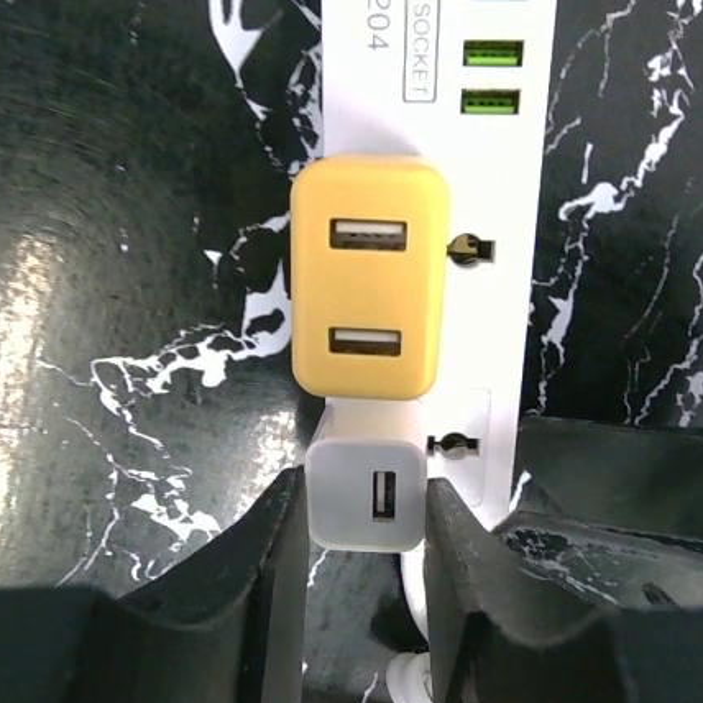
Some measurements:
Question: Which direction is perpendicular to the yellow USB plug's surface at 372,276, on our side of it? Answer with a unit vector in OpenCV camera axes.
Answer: [-0.07, 0.24, -0.97]

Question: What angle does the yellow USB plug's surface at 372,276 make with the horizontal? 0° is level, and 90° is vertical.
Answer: 18°.

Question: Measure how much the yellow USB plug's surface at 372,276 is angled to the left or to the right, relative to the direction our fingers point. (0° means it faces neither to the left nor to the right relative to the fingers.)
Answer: To the left by 2°.

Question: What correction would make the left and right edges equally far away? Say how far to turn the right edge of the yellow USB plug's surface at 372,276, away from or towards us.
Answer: Turn it away from us by 2°.

